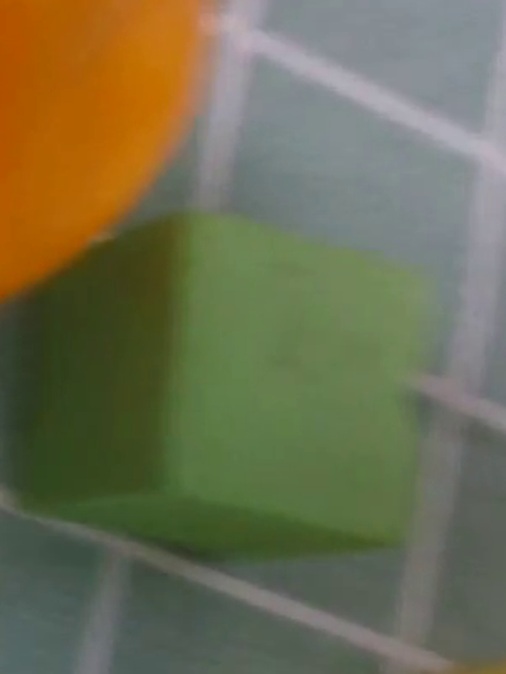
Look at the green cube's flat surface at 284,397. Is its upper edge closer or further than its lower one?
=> Further
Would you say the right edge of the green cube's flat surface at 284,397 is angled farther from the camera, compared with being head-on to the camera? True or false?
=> True
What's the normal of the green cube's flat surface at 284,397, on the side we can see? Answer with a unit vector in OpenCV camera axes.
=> [0.63, -0.26, -0.74]
